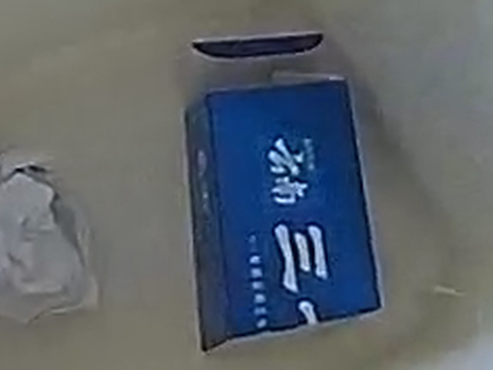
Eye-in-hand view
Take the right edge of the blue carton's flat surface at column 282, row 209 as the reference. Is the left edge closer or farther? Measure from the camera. Closer.
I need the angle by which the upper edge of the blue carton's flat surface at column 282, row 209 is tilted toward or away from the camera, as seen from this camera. Away by 10 degrees.
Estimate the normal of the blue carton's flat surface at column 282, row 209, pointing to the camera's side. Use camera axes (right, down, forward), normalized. [0.12, -0.18, -0.98]
